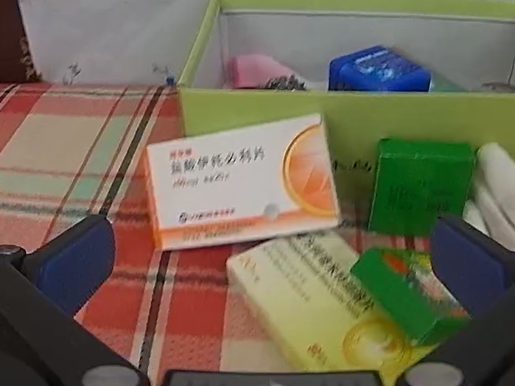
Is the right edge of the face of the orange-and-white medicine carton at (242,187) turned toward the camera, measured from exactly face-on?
yes

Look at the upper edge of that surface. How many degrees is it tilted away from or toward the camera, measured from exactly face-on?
toward the camera by 2 degrees

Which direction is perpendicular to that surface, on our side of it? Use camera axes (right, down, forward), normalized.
(-0.23, 0.05, -0.97)

